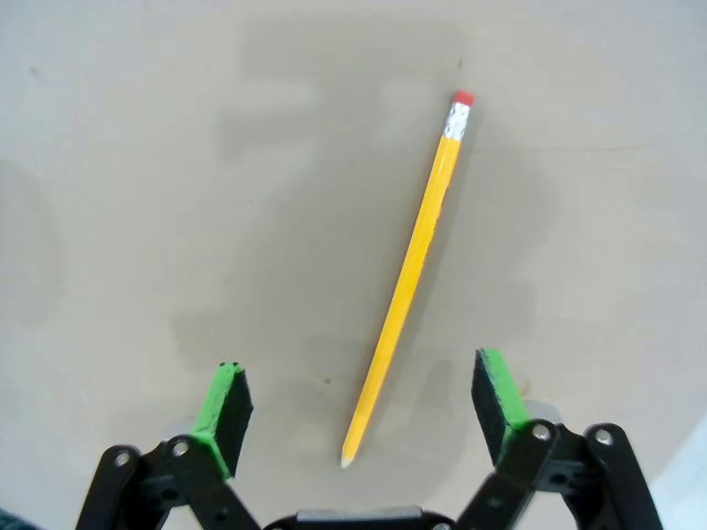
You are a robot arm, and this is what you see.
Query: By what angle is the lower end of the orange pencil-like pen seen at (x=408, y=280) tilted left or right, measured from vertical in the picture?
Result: left by 18 deg
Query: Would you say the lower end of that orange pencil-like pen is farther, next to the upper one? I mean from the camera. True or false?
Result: true
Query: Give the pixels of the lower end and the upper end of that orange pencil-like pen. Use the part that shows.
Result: (x=343, y=466) and (x=465, y=91)
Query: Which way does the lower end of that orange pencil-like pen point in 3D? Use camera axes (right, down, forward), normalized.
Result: [-0.24, 0.90, 0.37]
